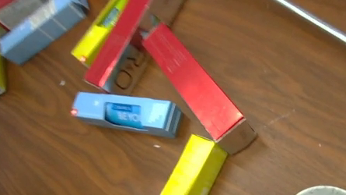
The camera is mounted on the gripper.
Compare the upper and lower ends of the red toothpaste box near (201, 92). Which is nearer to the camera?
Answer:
the lower end
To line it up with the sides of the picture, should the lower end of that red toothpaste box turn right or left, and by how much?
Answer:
turn it 39 degrees left
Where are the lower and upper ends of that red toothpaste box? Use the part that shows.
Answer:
(244, 147) and (151, 31)
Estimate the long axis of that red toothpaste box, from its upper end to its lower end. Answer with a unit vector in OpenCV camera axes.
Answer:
(0.45, 0.61, -0.65)
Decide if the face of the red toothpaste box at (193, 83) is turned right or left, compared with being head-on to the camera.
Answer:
left
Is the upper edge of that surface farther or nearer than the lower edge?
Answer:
farther
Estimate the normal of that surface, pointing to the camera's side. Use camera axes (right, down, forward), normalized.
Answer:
(-0.50, -0.44, -0.74)
